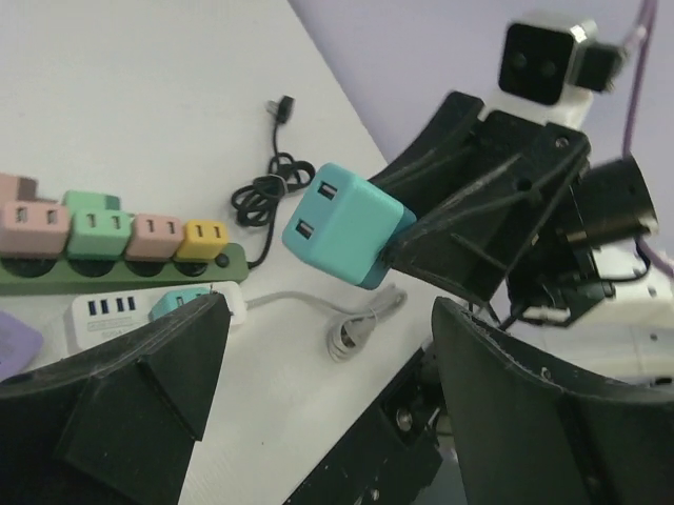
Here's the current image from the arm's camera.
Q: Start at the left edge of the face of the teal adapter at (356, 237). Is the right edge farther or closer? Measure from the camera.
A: Farther
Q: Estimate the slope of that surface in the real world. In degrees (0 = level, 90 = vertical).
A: 48 degrees
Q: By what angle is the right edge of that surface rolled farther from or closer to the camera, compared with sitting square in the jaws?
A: Farther by 31 degrees
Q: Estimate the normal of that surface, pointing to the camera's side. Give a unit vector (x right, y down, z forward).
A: [0.49, 0.38, -0.78]
